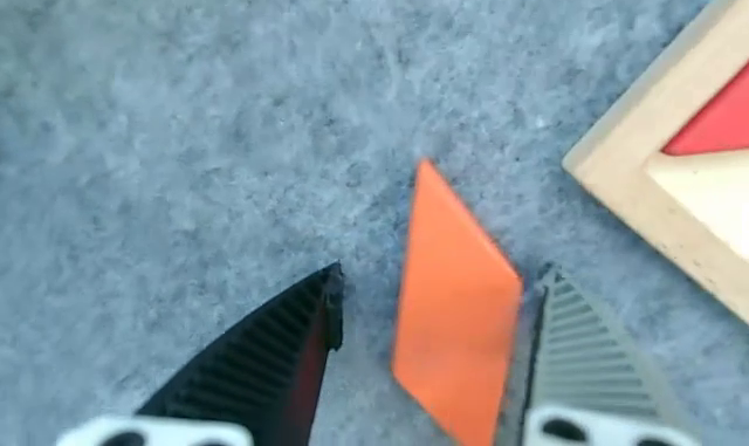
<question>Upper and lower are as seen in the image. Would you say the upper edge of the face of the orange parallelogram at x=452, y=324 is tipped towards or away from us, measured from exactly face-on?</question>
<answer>Towards us.</answer>
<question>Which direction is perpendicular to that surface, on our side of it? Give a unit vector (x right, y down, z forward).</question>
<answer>[-0.06, 0.46, -0.89]</answer>
